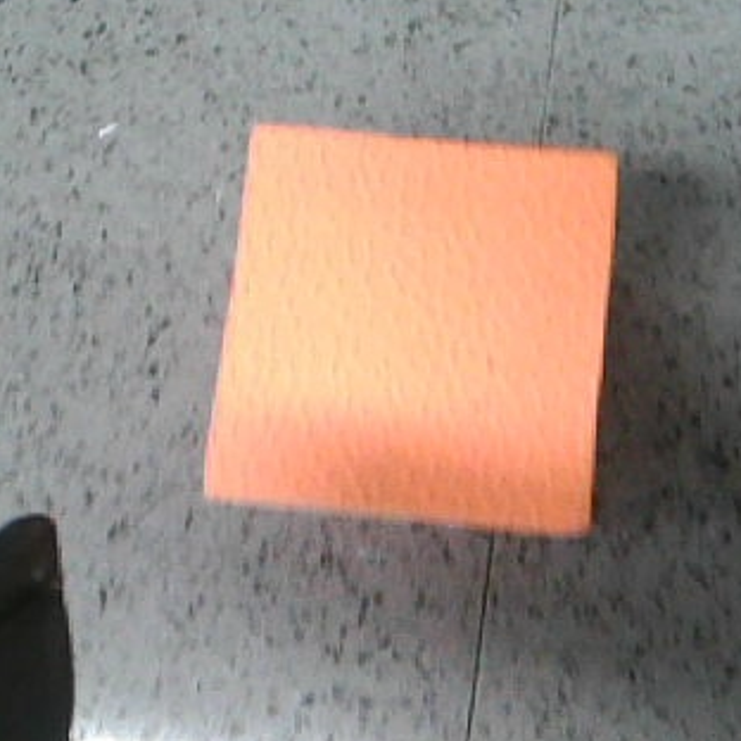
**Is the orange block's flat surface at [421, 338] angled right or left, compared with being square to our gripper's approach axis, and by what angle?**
2° left.

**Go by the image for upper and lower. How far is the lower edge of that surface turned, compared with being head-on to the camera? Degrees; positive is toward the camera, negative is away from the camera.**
11

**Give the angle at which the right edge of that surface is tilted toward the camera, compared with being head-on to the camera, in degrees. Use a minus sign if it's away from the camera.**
2

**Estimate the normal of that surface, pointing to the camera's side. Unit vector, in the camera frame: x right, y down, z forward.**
[-0.07, -0.16, -0.98]

